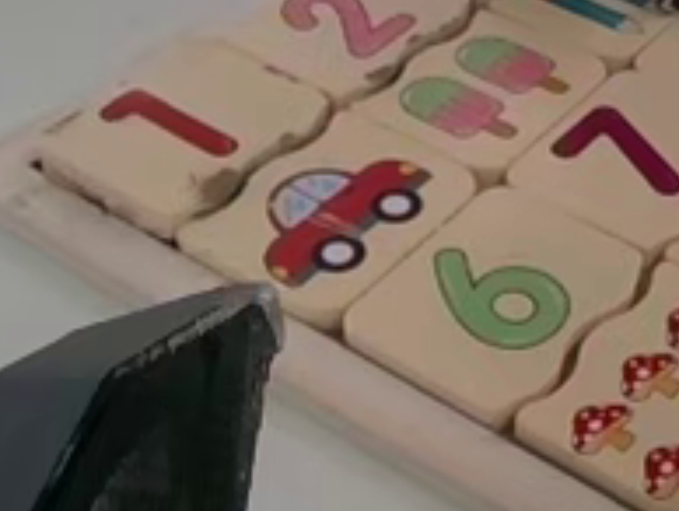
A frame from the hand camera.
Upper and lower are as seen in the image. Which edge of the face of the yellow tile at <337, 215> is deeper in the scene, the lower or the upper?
upper
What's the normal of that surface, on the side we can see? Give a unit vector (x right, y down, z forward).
[-0.05, -0.73, -0.69]
